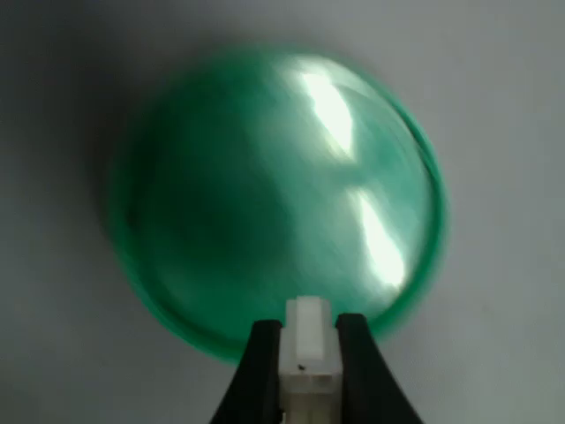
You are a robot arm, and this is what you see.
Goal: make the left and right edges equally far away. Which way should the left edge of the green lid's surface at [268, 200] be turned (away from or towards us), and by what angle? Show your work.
Normal (right, down, forward): x=0.05, y=0.36, z=-0.93
Result: Turn it 1 degree away from us.
